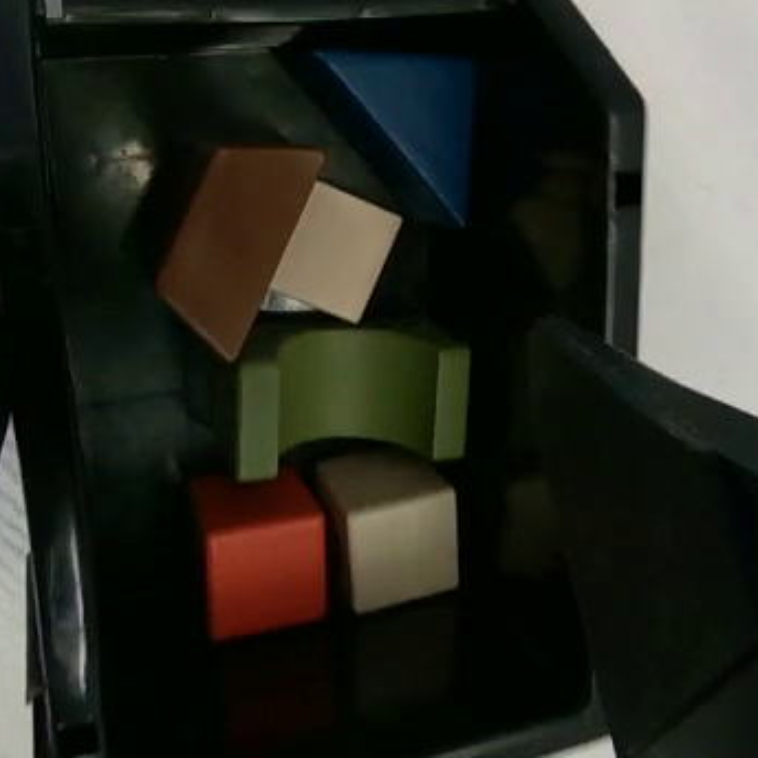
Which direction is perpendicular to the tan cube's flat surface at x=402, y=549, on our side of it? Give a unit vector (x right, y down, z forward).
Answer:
x=0.40, y=0.25, z=-0.88
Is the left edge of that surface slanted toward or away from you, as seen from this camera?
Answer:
toward
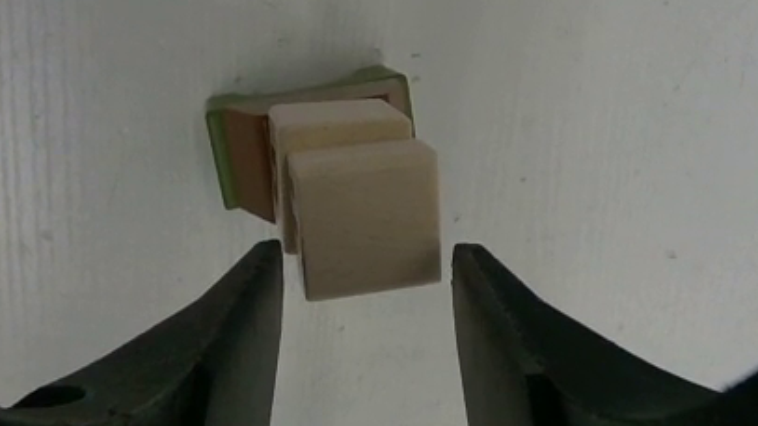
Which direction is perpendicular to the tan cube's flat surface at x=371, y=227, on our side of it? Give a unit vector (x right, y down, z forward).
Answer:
x=0.22, y=0.24, z=-0.95
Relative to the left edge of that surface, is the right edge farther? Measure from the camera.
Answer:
yes
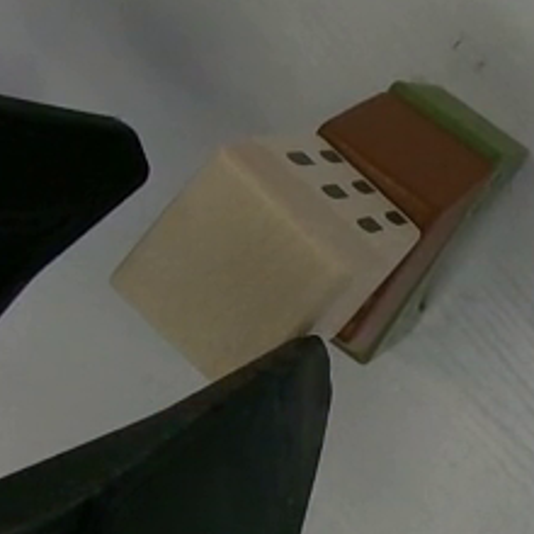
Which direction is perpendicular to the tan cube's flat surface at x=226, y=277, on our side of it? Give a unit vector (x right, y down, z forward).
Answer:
x=-0.47, y=0.11, z=-0.88
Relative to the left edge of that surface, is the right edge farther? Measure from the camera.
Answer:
no
